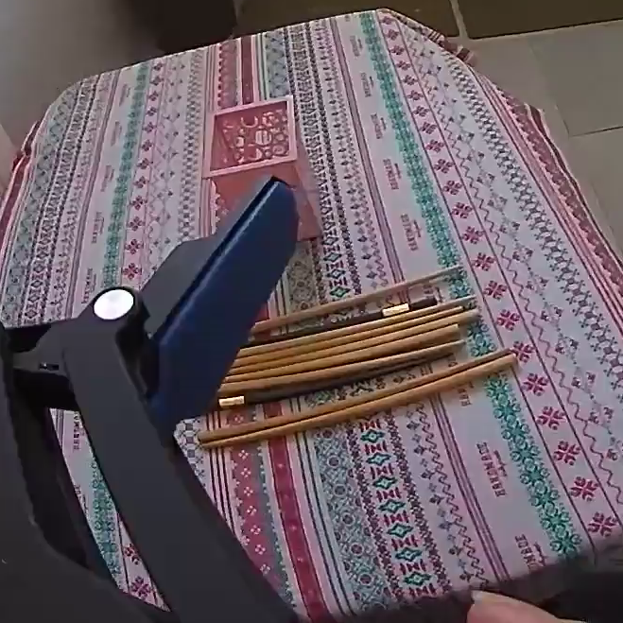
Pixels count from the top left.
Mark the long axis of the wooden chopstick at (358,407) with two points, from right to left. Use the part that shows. (515,354) and (198,442)
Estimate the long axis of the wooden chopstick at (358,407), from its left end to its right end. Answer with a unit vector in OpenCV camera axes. (0.95, -0.29, -0.13)
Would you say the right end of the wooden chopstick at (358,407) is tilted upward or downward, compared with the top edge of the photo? Up
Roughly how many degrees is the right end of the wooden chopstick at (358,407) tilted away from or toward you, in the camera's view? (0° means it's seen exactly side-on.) Toward by 7 deg
